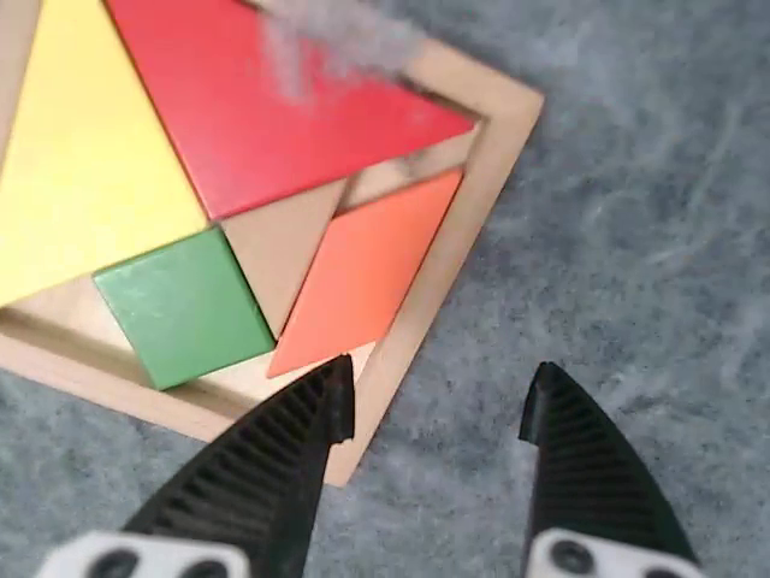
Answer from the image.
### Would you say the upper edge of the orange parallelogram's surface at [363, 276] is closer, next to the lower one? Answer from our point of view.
Yes.

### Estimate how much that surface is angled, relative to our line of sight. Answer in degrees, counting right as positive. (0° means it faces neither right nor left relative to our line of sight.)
1

